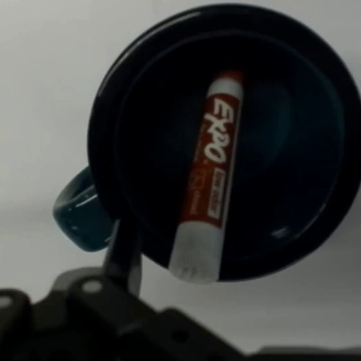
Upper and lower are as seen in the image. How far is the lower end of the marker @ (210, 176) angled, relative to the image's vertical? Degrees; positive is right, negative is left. -9
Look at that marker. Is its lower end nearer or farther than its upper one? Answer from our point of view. Nearer.
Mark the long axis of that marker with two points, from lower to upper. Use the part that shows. (193, 282) and (228, 70)
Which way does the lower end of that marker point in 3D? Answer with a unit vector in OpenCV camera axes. x=-0.17, y=0.84, z=-0.51
